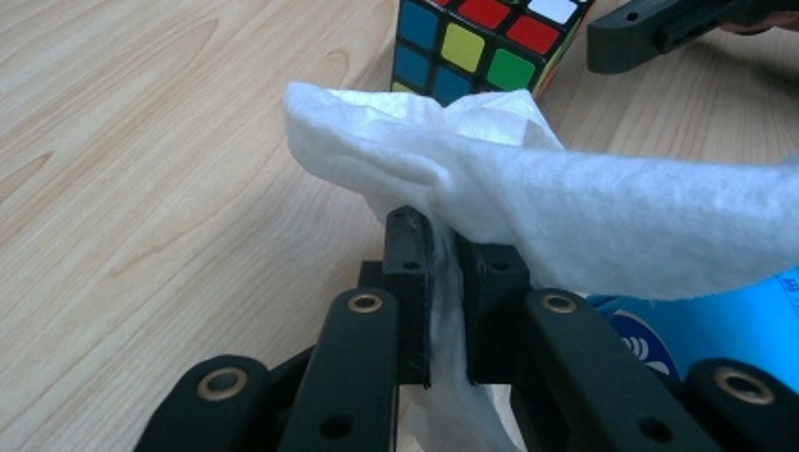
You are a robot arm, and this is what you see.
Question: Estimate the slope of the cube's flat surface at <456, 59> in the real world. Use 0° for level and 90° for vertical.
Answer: 87 degrees

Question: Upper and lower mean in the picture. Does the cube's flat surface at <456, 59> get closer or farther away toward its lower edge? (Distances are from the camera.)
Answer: farther away

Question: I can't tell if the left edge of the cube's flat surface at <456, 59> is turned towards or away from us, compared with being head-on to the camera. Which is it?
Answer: away

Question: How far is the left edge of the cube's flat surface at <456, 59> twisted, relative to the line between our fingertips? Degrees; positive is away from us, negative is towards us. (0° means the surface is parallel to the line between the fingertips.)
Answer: 30

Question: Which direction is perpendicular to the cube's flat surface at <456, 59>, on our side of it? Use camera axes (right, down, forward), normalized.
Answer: x=-0.51, y=0.71, z=-0.49

